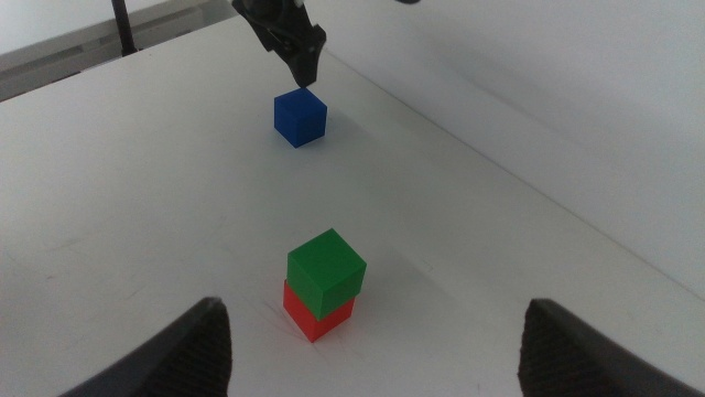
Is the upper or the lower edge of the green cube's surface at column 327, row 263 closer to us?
Lower.

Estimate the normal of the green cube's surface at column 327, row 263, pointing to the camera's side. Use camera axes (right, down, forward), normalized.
x=0.11, y=-0.61, z=-0.78

